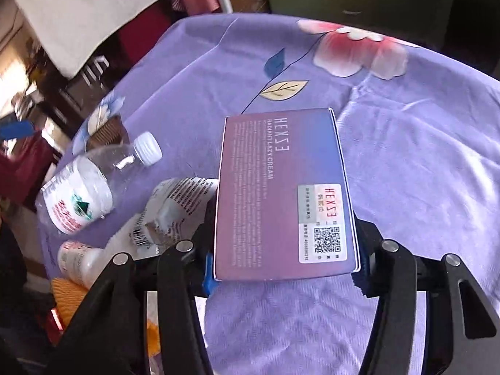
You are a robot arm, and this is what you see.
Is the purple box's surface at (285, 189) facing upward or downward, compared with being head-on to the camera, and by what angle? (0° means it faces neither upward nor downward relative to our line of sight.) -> upward by 23 deg
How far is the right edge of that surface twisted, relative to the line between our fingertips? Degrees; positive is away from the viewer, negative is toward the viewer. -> 1
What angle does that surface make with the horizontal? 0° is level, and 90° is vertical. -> 10 deg
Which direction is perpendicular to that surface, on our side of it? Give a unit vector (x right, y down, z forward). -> x=-0.11, y=-0.40, z=-0.91
